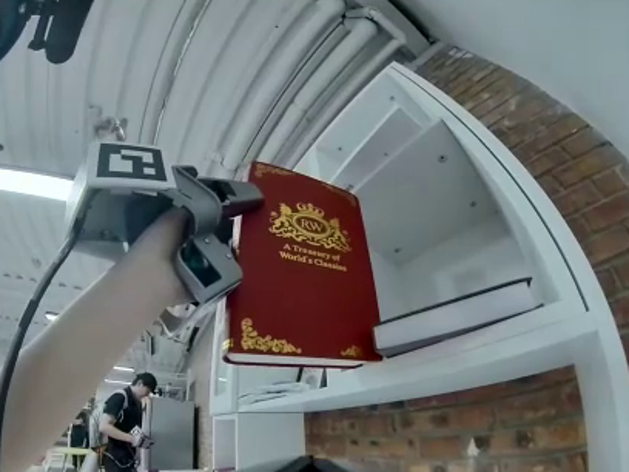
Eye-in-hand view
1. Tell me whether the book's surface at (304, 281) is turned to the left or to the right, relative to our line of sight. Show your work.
Normal (right, down, forward): (0.41, -0.60, -0.68)
Result: To the right.
